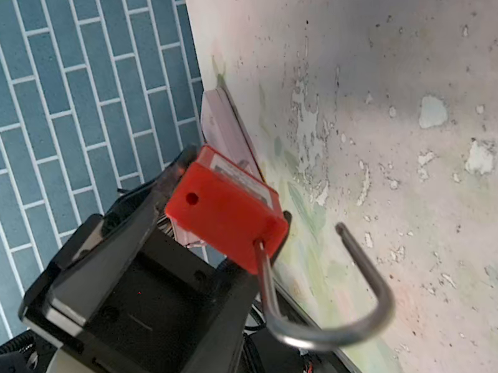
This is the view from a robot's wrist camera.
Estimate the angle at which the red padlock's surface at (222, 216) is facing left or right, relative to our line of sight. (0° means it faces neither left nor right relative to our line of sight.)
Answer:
6° left
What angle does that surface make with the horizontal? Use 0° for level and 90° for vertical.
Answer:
66°
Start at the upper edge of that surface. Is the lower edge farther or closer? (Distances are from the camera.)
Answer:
farther
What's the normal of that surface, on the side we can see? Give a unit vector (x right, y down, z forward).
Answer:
(-0.04, 0.33, -0.94)
